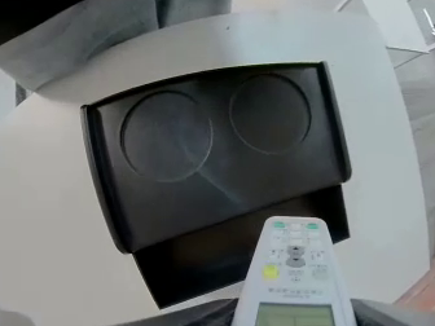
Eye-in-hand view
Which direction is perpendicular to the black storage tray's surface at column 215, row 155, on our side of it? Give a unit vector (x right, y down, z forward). (-0.01, -0.10, -1.00)
